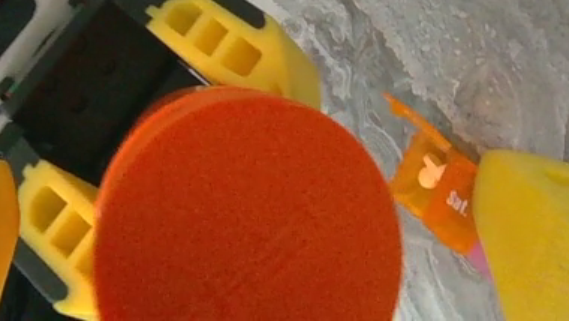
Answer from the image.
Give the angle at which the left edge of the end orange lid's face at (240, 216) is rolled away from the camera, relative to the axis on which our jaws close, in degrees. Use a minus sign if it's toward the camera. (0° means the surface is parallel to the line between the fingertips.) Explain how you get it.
Normal (right, down, forward): x=0.19, y=0.04, z=-0.98
Line between the fingertips: x=1.00, y=-0.03, z=0.06
Result: -7
